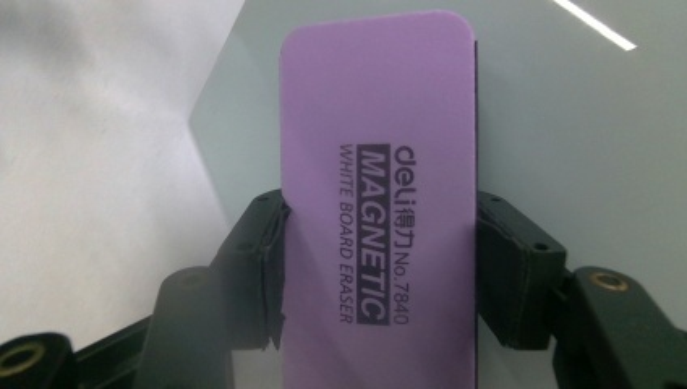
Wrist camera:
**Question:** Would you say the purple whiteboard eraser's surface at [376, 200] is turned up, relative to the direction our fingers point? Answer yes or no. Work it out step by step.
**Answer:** Normal (right, down, forward): (-0.24, 0.01, -0.97)
Fingers: (-0.01, -0.31, 0.95)
Result: yes

